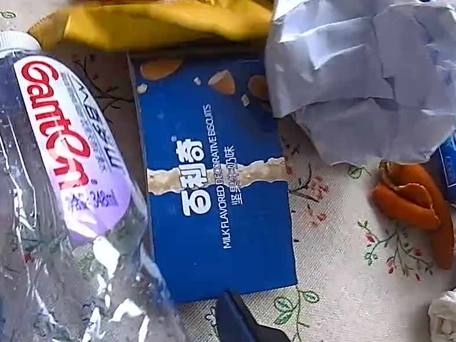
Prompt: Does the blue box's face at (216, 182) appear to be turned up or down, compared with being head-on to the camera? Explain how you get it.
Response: Normal (right, down, forward): (0.28, -0.34, -0.90)
Result: Up

